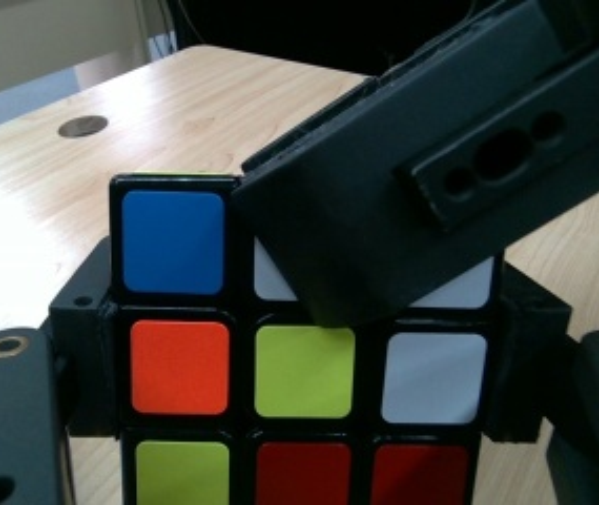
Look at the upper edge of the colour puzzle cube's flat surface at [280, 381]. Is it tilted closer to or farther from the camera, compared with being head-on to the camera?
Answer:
Closer
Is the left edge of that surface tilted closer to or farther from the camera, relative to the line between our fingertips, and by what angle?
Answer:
Farther by 2 degrees
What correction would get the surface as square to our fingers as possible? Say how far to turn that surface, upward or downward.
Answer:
Turn it down by 9 degrees
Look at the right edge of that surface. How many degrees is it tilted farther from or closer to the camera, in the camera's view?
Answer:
Farther by 3 degrees
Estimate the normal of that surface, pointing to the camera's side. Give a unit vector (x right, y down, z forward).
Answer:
x=0.10, y=0.14, z=-0.99
